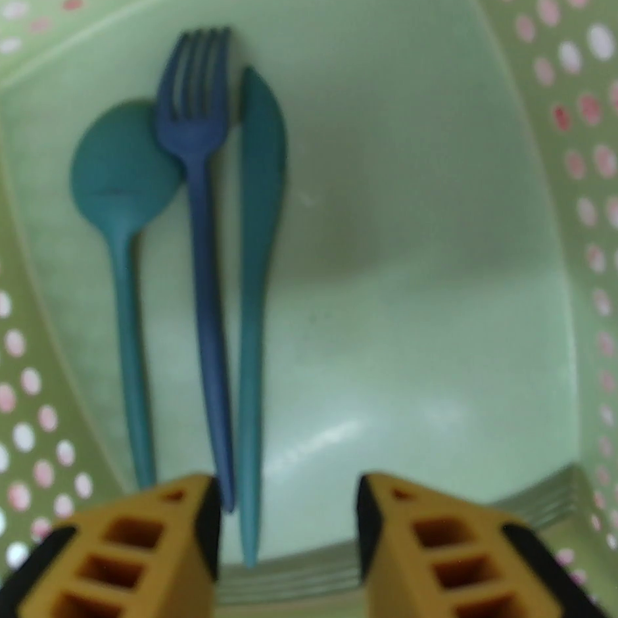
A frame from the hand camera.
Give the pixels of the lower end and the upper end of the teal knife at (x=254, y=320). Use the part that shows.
(x=248, y=567) and (x=269, y=68)
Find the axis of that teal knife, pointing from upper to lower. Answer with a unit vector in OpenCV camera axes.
(-0.07, 0.97, 0.21)
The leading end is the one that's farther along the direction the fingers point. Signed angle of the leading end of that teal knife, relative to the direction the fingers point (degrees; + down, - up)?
-72
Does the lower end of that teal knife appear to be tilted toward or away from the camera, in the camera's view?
away from the camera
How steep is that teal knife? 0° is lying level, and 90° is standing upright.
1 deg
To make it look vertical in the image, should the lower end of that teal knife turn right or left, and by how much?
turn it right by 2 deg
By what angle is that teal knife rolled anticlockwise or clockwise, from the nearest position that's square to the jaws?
clockwise by 4 deg
